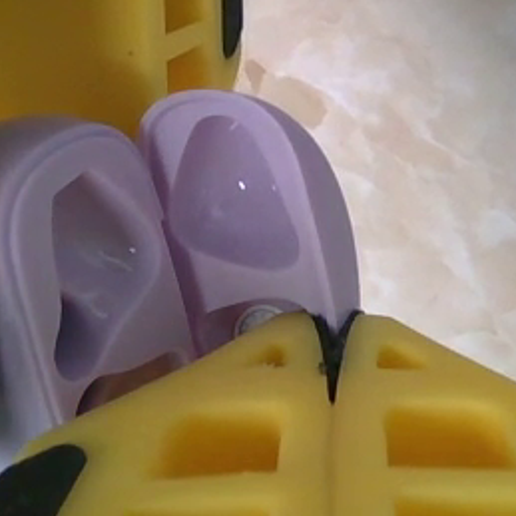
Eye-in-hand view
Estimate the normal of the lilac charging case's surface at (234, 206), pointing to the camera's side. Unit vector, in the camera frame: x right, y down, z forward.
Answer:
[-0.47, 0.26, -0.85]
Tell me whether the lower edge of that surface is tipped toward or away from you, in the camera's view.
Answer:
Away from me
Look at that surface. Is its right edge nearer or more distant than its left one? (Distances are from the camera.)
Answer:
Nearer
